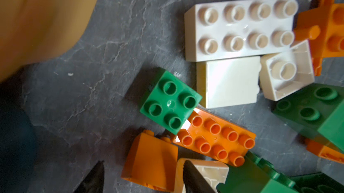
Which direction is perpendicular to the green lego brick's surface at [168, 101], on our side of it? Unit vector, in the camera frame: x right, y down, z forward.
(0.25, 0.25, -0.93)
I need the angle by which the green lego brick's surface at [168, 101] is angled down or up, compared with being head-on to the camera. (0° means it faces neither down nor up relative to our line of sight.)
down by 17°
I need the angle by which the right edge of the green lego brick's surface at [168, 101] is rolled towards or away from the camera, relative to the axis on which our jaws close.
away by 3°
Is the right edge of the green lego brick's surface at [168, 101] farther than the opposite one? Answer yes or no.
yes
